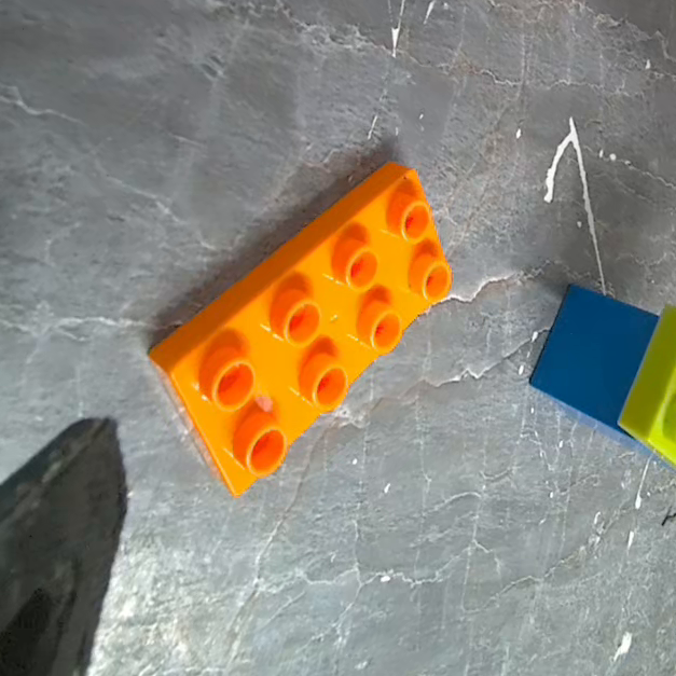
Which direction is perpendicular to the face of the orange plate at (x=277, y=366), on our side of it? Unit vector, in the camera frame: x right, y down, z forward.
(0.56, 0.30, -0.77)

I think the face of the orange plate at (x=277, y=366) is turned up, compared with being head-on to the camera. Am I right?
No

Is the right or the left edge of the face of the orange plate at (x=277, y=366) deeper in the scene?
The right edge

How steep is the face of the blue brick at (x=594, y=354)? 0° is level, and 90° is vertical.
85 degrees

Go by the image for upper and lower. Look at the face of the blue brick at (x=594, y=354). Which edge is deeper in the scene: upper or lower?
The upper edge

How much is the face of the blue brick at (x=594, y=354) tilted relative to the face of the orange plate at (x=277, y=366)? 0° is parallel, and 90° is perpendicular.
82 degrees

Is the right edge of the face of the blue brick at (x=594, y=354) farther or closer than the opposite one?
Closer

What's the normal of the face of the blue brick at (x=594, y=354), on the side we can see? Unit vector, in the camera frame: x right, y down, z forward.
(-0.61, -0.30, -0.74)

